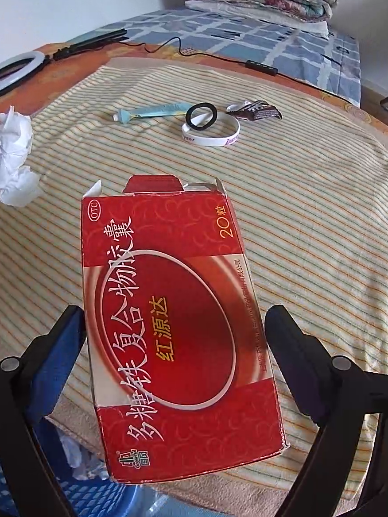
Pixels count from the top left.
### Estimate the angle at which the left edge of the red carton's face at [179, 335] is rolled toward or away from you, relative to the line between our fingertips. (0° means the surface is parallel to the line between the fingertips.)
Toward by 6°.

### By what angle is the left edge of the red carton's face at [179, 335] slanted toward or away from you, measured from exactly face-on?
Toward by 7°.

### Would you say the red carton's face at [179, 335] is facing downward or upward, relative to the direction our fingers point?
Up.

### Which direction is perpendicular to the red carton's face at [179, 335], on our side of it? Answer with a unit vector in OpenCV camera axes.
x=0.16, y=-0.40, z=-0.90

